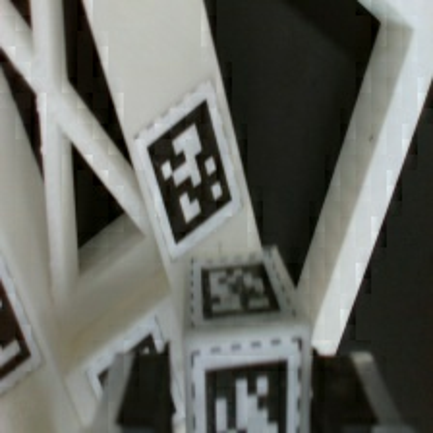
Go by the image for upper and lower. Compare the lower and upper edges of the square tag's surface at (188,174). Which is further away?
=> lower
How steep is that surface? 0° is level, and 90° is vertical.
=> 8 degrees
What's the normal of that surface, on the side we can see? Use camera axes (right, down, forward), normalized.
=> (0.03, 0.30, -0.95)
